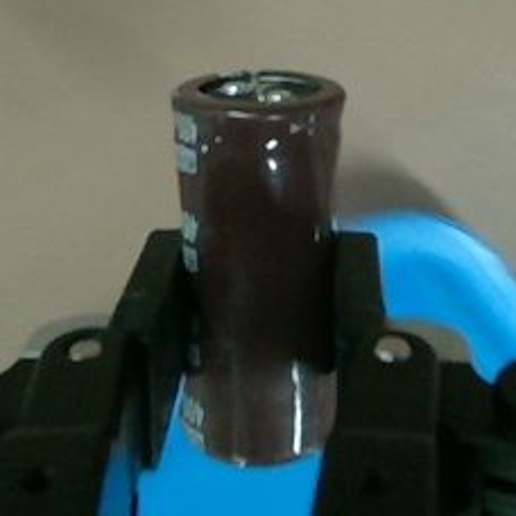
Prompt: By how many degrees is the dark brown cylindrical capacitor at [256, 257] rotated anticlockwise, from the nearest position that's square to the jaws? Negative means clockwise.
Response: 1

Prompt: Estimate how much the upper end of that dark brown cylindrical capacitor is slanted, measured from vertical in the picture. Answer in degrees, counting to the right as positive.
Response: -3

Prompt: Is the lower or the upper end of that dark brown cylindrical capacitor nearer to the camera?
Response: upper

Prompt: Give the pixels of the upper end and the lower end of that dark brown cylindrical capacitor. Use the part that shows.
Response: [247, 72] and [266, 463]

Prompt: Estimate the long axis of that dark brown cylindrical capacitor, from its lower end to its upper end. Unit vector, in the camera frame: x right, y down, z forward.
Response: (-0.05, -0.91, -0.40)

